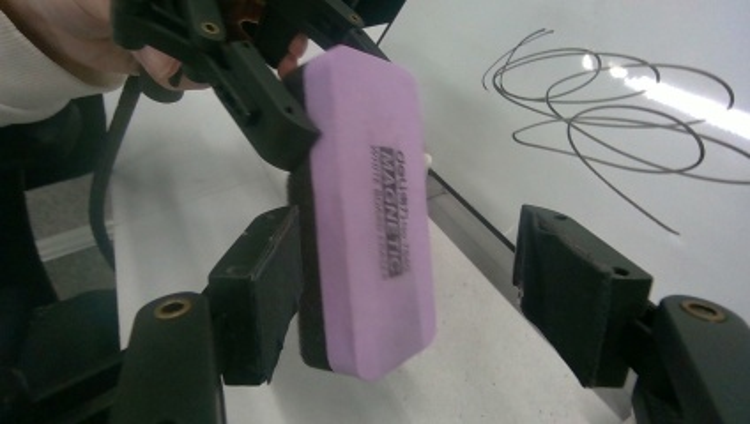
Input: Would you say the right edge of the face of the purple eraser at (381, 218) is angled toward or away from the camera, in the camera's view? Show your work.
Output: Normal (right, down, forward): (0.68, -0.09, -0.73)
Result: away from the camera
